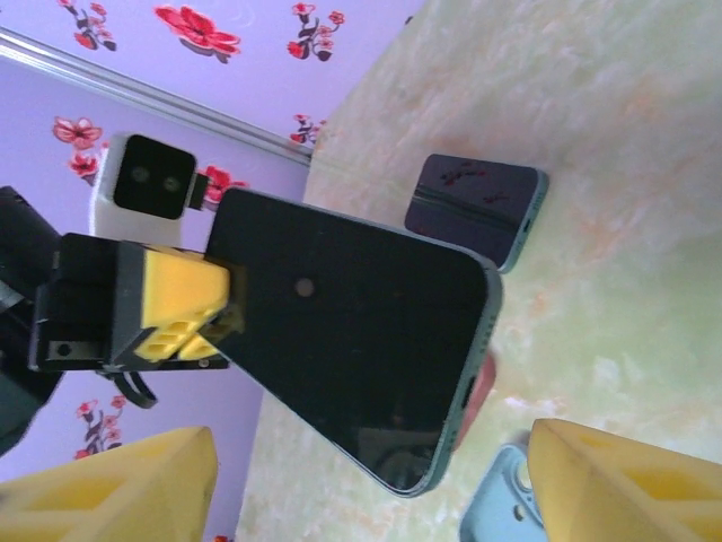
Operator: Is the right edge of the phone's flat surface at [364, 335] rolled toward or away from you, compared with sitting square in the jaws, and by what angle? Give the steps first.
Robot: Normal (right, down, forward): (-0.66, -0.16, -0.74)
Line between the fingertips: (1.00, -0.03, -0.02)
Result: toward by 40°
